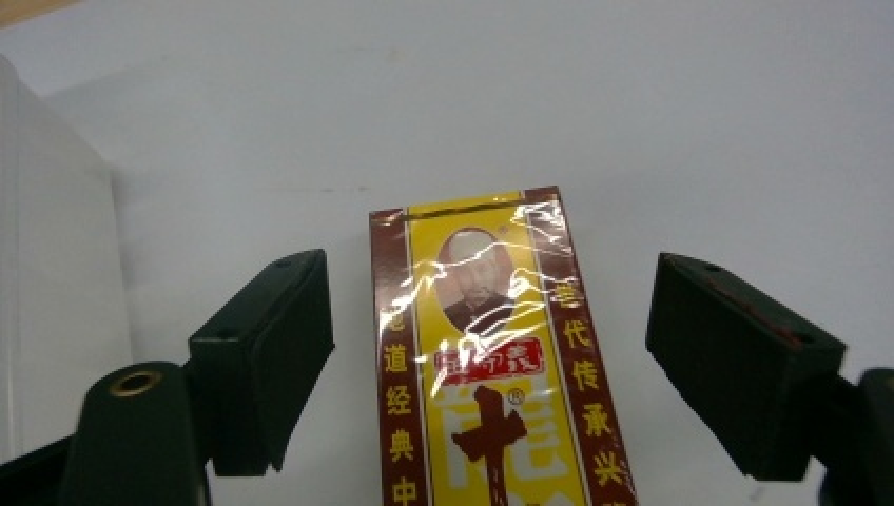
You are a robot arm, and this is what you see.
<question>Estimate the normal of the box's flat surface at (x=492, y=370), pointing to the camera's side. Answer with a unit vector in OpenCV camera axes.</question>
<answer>(-0.09, -0.44, -0.90)</answer>
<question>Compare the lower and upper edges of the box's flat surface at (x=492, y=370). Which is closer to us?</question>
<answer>the lower edge</answer>
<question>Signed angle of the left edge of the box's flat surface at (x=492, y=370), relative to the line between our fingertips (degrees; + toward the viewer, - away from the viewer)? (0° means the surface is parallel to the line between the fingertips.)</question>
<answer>-5</answer>
